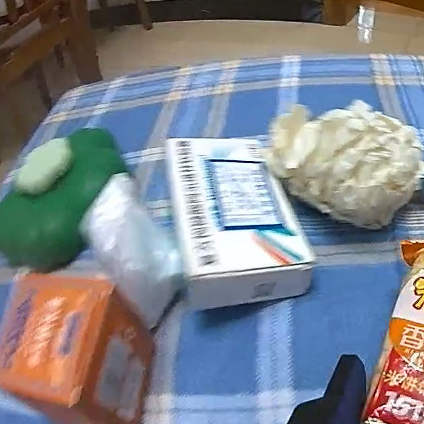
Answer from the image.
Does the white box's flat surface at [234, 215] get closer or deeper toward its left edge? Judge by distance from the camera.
Closer
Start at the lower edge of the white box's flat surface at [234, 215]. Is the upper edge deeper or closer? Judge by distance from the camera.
Deeper
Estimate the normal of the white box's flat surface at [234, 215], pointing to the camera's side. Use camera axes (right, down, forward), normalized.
(0.11, -0.76, -0.64)
